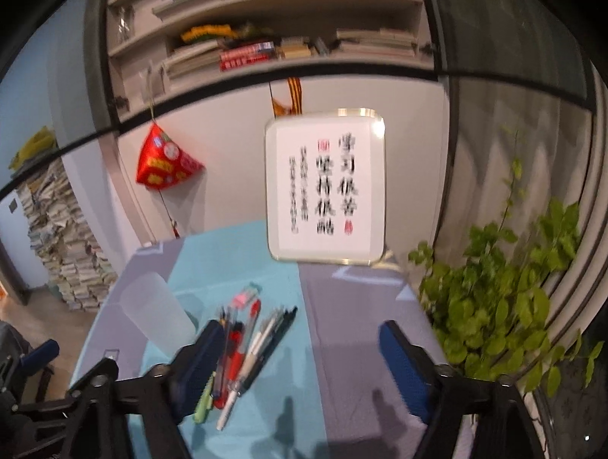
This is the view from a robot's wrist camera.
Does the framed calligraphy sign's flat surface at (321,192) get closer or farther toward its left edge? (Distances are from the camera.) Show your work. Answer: Normal (right, down, forward): [-0.25, 0.13, -0.96]
Result: Farther
